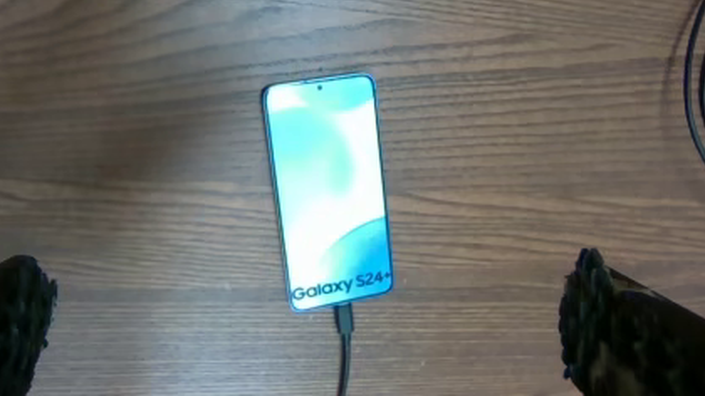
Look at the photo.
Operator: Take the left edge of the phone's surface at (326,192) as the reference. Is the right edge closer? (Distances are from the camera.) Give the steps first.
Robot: Normal (right, down, forward): x=0.27, y=0.30, z=-0.91
Result: No.
